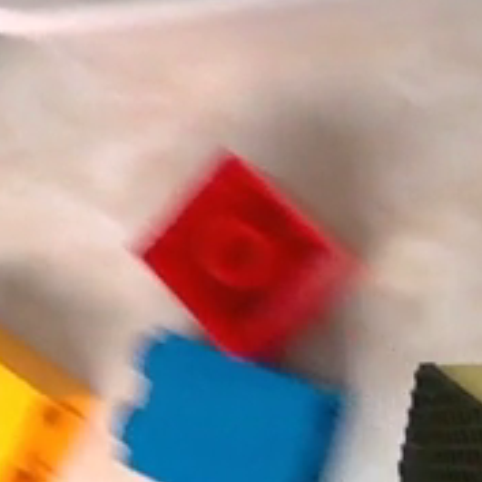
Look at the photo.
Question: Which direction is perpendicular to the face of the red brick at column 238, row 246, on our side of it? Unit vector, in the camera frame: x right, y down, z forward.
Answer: x=-0.34, y=0.00, z=-0.94

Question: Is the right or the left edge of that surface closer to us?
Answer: the right edge

